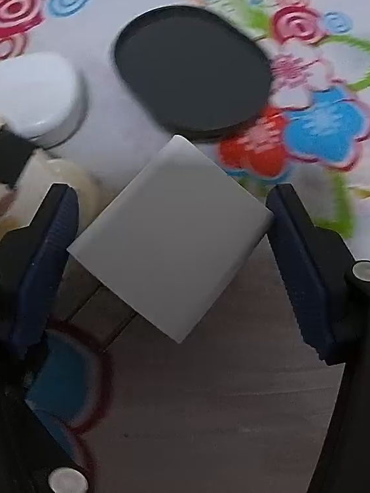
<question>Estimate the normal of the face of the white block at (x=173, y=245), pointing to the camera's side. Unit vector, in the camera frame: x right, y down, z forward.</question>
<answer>[0.19, -0.06, -0.98]</answer>
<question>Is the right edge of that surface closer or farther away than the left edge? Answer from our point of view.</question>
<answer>farther away</answer>
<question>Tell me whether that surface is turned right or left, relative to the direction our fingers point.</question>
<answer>right</answer>
